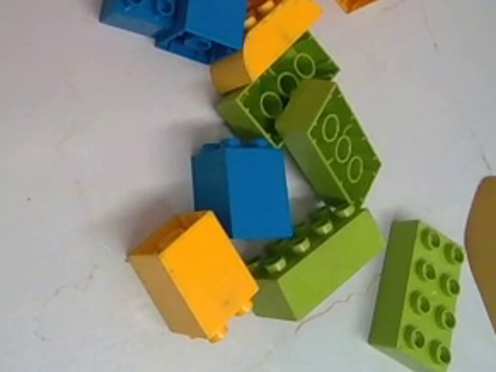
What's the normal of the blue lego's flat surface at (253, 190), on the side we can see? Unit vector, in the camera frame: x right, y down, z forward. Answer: (0.54, -0.07, -0.84)
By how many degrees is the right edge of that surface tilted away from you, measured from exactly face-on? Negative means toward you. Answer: 33
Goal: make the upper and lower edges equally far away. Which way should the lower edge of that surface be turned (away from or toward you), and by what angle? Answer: turn it 5° away from me
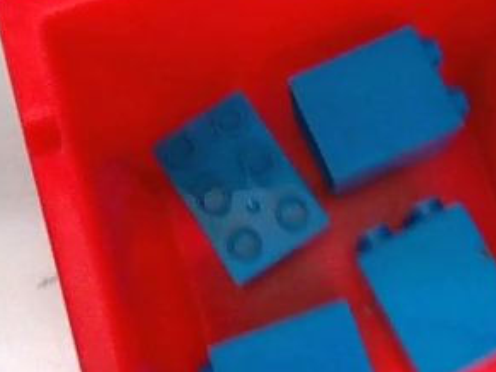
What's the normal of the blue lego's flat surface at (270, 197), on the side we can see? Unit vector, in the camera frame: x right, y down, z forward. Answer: (-0.07, -0.14, -0.99)
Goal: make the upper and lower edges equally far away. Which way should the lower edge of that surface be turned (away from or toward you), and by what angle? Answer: turn it 7° away from me
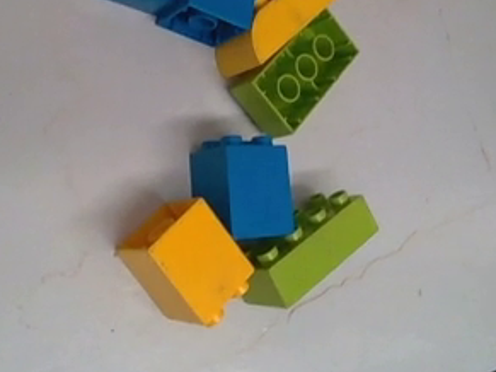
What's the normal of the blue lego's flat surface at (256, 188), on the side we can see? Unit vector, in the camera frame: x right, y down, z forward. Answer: (0.54, -0.06, -0.84)
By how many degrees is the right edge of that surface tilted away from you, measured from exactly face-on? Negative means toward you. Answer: 34
